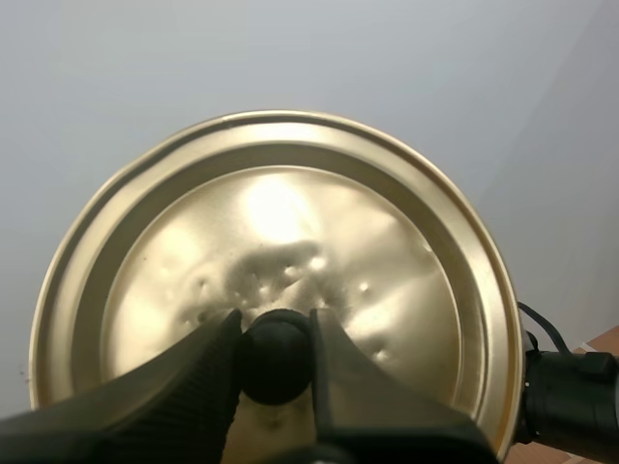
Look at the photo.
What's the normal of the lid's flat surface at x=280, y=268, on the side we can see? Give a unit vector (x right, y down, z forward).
(0.00, -0.12, -0.99)
